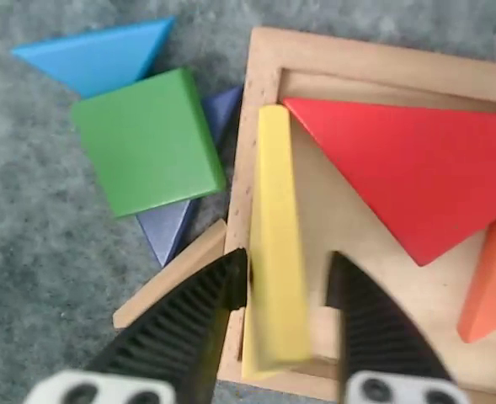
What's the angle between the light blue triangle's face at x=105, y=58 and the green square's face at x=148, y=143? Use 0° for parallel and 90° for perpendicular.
5 degrees
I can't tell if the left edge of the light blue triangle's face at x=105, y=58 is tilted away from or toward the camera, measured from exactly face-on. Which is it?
away from the camera
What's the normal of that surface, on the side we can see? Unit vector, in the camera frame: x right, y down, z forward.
[-0.14, 0.34, -0.93]
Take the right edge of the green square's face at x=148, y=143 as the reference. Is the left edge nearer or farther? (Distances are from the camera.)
farther
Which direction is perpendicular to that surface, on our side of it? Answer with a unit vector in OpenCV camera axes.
[-0.18, 0.27, -0.95]
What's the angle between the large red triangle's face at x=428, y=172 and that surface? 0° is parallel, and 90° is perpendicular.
2 degrees
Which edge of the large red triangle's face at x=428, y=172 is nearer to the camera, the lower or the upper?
the upper edge
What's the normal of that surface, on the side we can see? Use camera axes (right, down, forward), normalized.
[-0.14, 0.27, -0.95]
